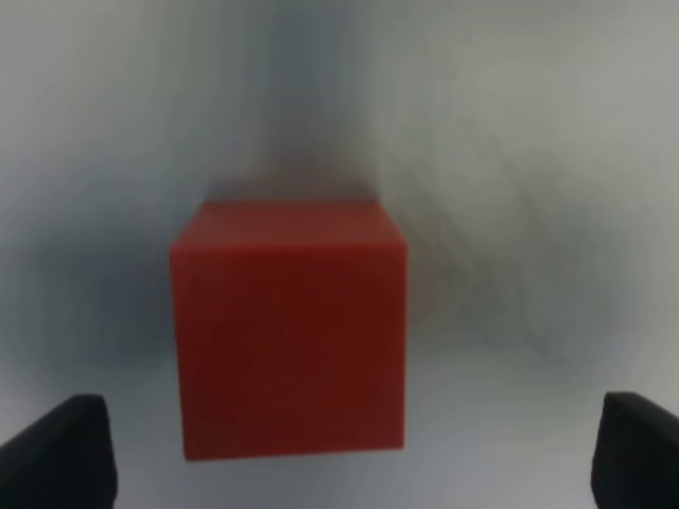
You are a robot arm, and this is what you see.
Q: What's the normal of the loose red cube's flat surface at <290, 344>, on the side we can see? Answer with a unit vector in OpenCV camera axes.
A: (0.10, 0.21, -0.97)
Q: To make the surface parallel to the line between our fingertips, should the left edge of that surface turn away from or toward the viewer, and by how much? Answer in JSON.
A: {"turn": "away", "degrees": 6}
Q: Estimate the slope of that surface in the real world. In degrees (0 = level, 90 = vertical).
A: 2°
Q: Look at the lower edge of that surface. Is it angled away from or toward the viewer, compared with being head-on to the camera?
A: away
